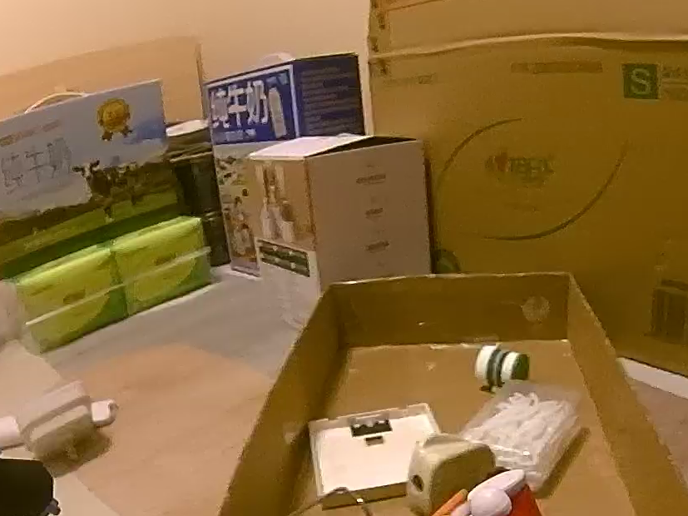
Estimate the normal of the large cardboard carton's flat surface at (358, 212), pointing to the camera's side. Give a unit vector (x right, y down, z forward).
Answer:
[0.54, 0.15, -0.83]
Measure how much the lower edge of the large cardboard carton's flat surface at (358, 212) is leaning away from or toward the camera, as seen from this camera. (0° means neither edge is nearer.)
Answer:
Away from the camera by 6°.
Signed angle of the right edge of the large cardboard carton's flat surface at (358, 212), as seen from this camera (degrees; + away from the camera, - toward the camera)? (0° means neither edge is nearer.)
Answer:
34
